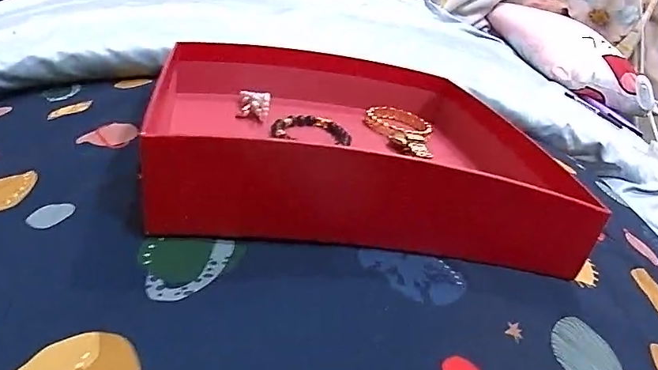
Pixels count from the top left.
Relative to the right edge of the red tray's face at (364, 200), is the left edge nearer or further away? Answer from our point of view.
nearer
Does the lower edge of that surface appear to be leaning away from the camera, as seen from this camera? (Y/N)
Y
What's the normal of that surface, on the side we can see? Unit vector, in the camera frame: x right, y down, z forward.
(0.18, 0.47, -0.86)
